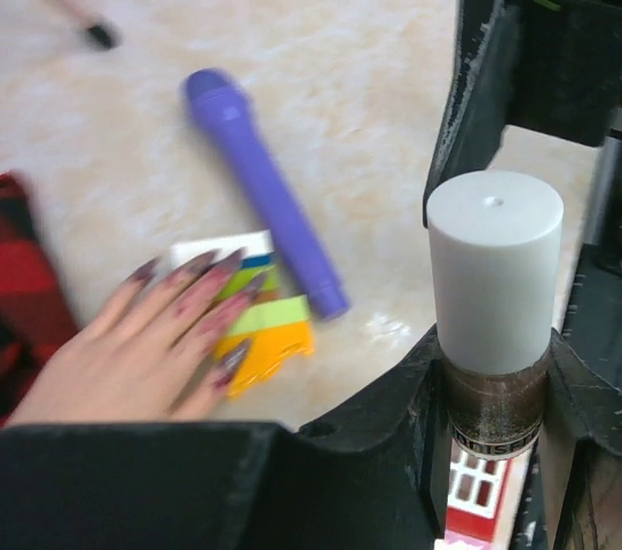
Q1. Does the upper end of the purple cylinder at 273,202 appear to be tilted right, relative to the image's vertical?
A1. no

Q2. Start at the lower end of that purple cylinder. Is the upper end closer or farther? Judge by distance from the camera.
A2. farther

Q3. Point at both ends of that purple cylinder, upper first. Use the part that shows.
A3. 198,71 and 337,315

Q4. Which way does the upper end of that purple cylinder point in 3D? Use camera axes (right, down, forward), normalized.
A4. [-0.45, -0.84, 0.29]

